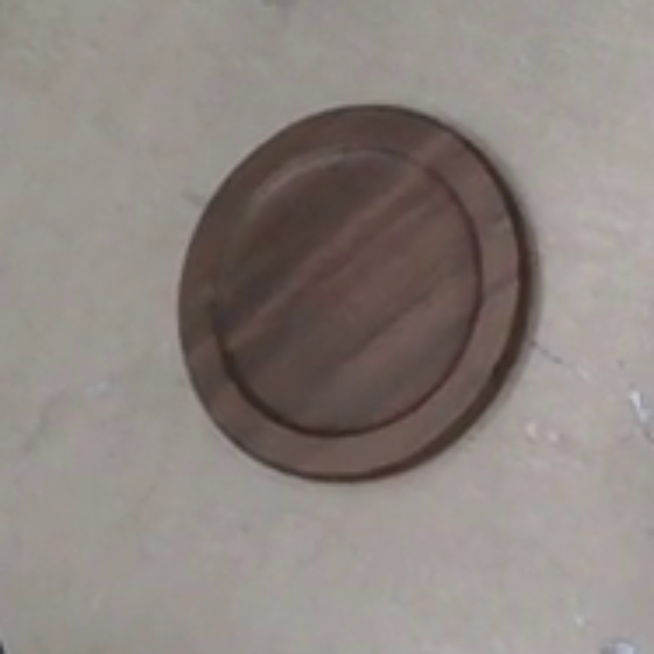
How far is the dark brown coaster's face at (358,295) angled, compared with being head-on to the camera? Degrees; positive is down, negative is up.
-14
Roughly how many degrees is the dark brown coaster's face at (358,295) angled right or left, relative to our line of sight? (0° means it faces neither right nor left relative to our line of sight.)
26° left
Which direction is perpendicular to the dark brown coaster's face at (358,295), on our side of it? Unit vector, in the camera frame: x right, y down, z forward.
x=-0.44, y=-0.20, z=-0.87
